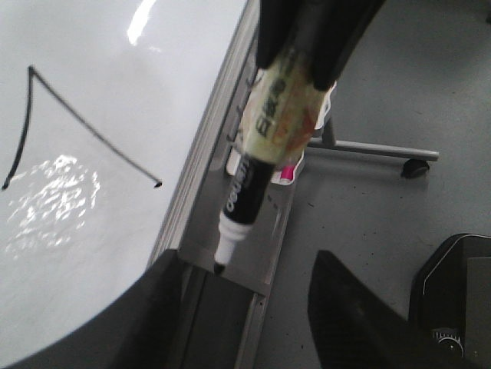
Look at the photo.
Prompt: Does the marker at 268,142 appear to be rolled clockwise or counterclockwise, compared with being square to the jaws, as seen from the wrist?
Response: CW

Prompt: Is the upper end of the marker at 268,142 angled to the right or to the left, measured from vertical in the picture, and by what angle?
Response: 22 deg right

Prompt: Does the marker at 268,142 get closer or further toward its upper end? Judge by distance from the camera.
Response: closer

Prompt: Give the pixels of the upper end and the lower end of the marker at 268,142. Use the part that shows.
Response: 326,1 and 214,273

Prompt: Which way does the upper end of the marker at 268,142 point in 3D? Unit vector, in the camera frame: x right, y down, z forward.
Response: (0.35, -0.86, -0.39)

